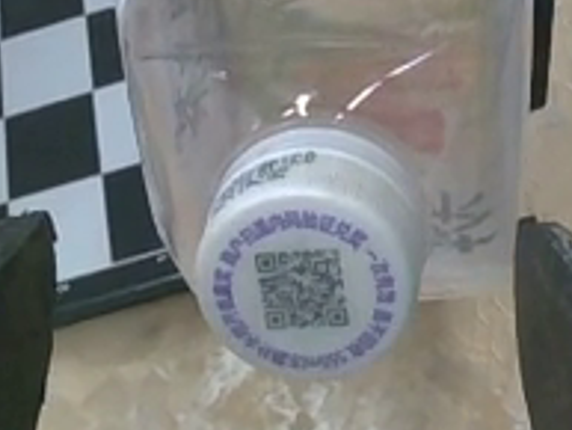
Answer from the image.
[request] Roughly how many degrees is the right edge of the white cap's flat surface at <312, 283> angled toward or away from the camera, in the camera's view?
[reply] 10° toward
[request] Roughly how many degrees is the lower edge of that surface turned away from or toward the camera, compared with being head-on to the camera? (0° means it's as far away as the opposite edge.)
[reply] 30° away
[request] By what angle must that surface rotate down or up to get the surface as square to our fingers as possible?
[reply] turn it 29° down
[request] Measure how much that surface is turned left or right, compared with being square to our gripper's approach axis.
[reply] 10° left
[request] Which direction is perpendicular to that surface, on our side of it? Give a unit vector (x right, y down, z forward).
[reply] x=-0.18, y=0.44, z=-0.88
